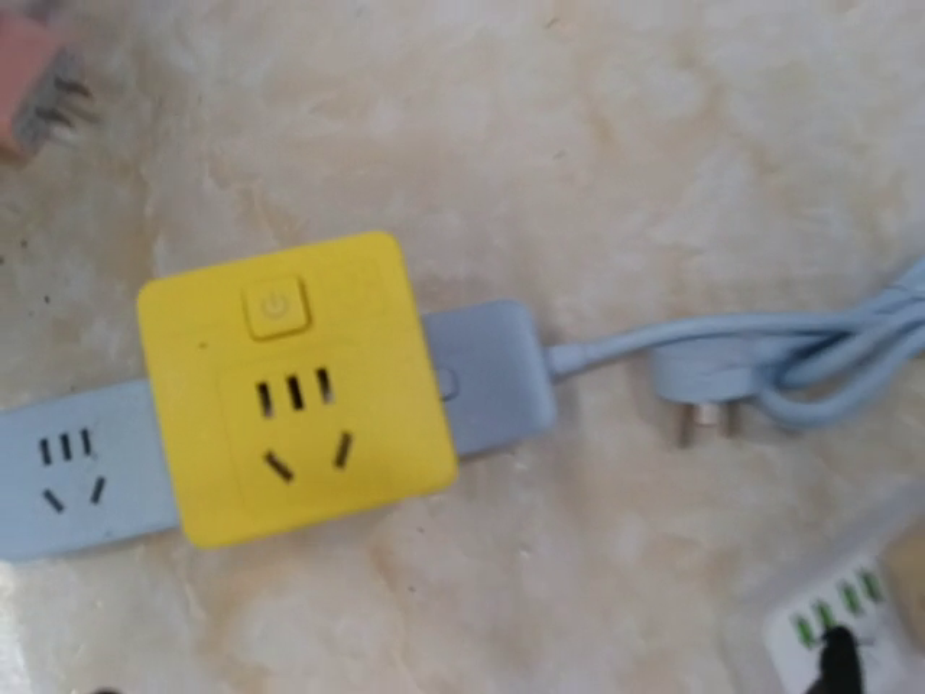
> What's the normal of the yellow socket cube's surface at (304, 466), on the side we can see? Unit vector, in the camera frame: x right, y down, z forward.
(0.17, -0.18, -0.97)
